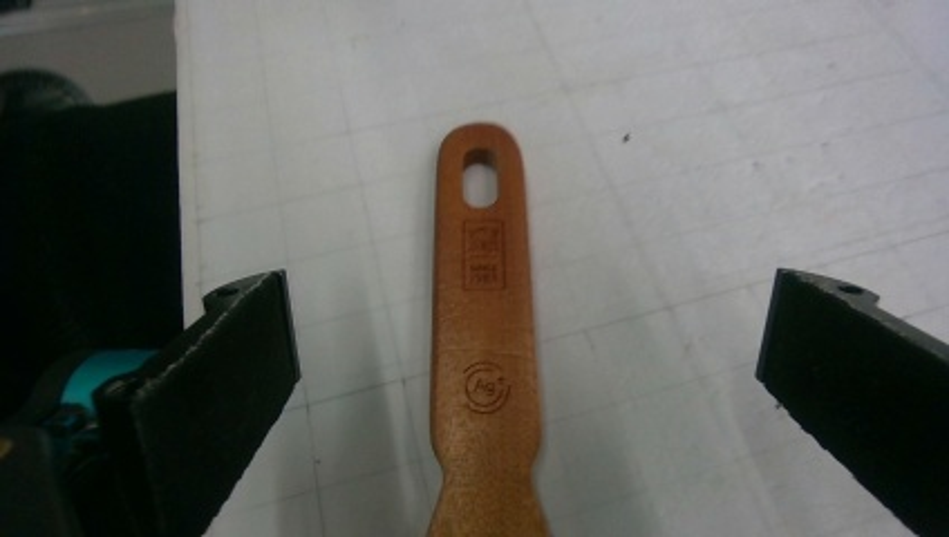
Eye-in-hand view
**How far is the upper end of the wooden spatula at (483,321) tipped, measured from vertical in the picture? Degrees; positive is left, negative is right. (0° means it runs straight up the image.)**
0

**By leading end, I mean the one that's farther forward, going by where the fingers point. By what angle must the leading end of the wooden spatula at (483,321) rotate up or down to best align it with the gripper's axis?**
Turn it 45 deg down

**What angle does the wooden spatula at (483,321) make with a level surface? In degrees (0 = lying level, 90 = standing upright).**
2 deg

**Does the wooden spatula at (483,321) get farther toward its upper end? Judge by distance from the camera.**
Yes

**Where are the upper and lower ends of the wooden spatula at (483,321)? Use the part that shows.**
(483,124) and (482,535)

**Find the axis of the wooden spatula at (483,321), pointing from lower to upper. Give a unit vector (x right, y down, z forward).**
[0.01, -0.89, 0.45]

